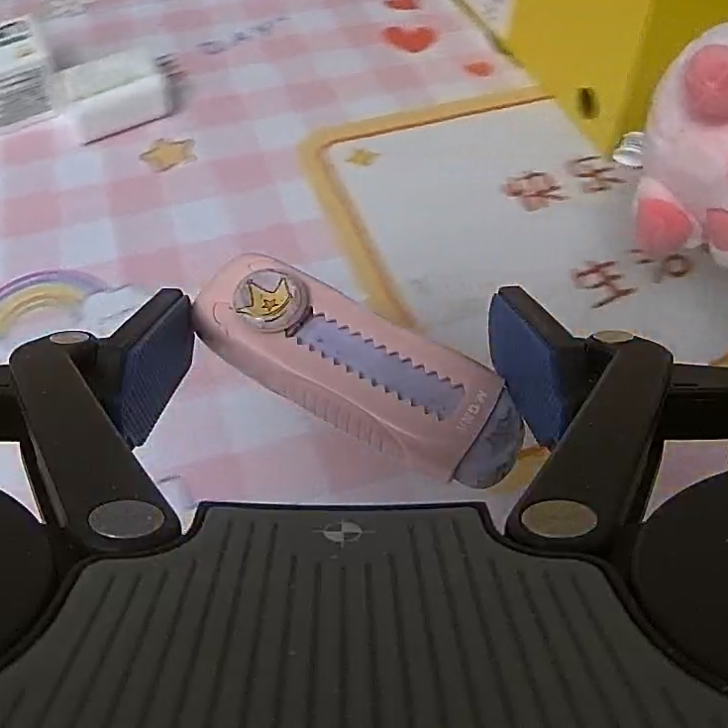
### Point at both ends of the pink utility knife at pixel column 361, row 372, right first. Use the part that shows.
column 520, row 454 and column 205, row 283

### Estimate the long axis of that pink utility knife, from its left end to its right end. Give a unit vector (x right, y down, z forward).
x=0.86, y=0.48, z=-0.20

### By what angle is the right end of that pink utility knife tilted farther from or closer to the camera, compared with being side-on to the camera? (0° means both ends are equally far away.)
closer by 12 degrees

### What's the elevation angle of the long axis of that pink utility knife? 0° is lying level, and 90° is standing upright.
3 degrees

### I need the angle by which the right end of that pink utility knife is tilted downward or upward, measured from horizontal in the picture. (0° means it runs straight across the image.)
down by 29 degrees

